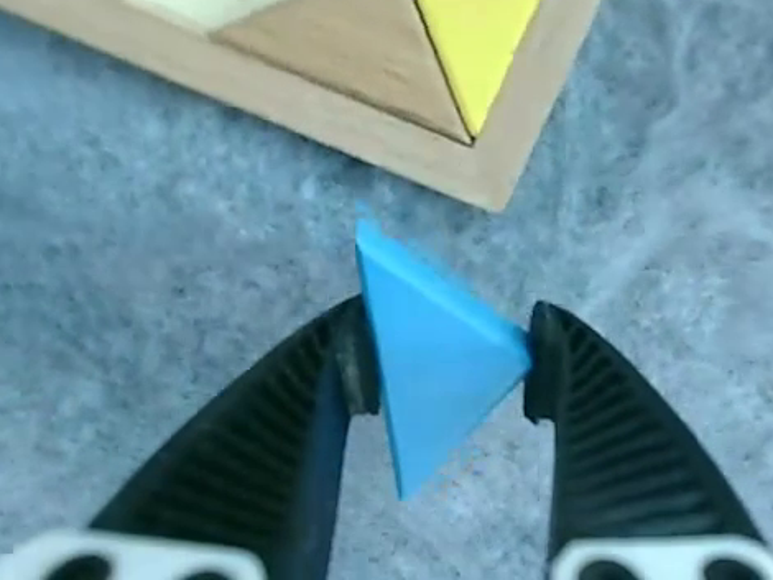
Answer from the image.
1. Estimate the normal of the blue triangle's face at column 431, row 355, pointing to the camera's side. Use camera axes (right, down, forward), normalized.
(0.10, 0.35, -0.93)
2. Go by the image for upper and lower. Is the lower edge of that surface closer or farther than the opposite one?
farther
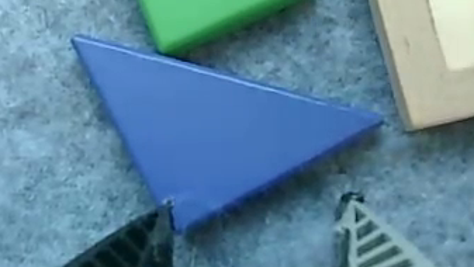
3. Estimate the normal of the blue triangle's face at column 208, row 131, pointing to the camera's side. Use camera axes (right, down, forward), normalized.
(-0.04, -0.07, -1.00)
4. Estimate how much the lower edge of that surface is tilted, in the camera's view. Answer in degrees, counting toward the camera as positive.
4
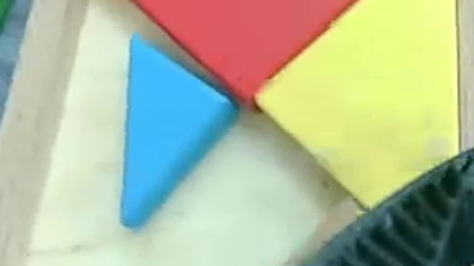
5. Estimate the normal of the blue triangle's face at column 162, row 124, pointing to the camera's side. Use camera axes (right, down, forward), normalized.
(-0.40, -0.34, -0.85)
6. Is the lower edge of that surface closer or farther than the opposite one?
closer
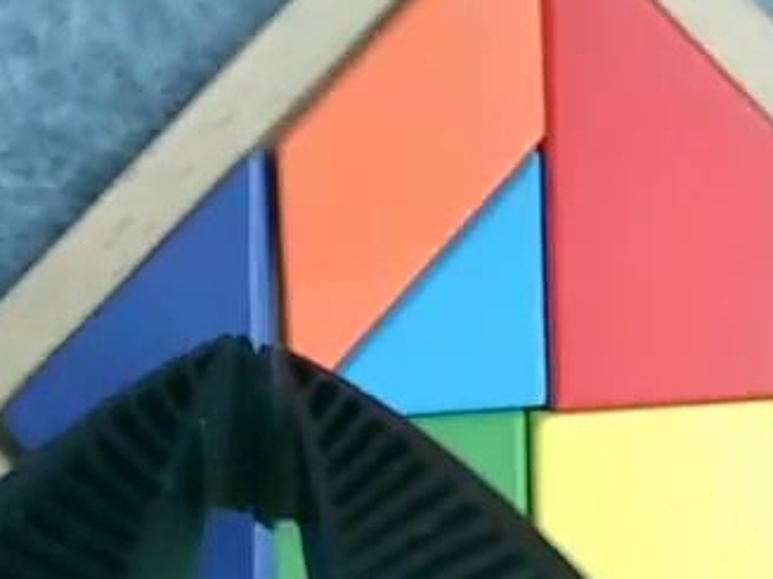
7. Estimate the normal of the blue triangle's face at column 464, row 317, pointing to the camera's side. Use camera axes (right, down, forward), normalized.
(0.18, 0.14, -0.97)
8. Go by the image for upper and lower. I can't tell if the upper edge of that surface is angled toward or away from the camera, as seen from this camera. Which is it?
toward the camera
